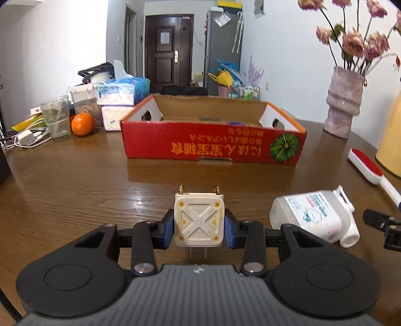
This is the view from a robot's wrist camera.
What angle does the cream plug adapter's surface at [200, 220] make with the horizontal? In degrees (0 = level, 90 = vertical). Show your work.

Normal (right, down, forward): x=0.06, y=-0.10, z=-0.99
Up: x=0.05, y=-0.85, z=-0.53
Result: 52°

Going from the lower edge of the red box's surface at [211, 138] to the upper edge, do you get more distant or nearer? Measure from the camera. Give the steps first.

Normal (right, down, forward): x=0.00, y=0.55, z=-0.83
Result: nearer

